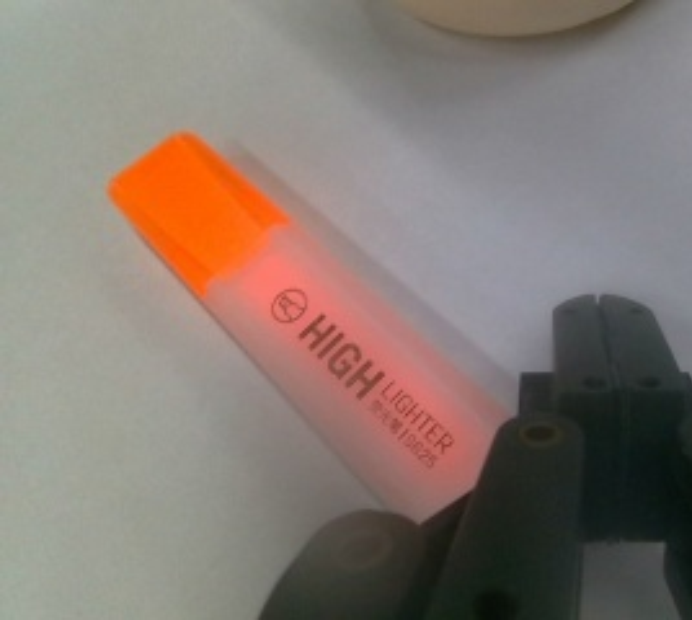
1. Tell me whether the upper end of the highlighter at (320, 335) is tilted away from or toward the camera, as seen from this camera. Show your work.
Ends: upper (149, 151); lower (466, 491)
Axis, lower to upper (right, down, forward): (-0.58, -0.62, 0.53)
Result: Away from the camera
